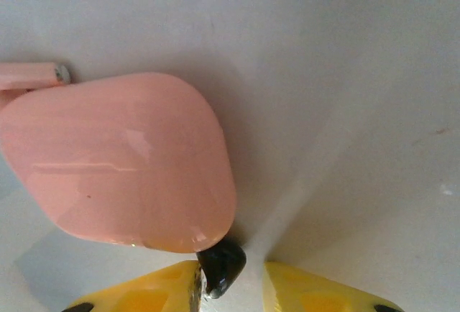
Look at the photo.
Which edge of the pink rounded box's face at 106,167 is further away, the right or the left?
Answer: The left edge
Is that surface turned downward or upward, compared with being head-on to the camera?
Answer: Downward
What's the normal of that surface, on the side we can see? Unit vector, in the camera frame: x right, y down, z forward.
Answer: x=-0.30, y=0.47, z=-0.83
